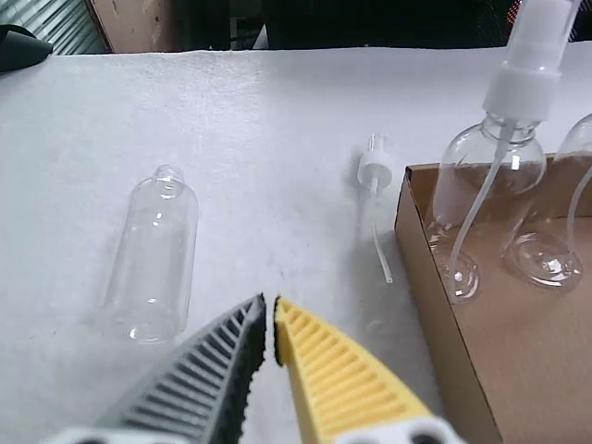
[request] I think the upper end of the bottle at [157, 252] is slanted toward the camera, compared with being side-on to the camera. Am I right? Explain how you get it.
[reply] Ends: upper [173, 166]; lower [140, 342]
Axis, lower to upper (right, down, forward): [-0.07, -0.74, 0.67]
Result: no
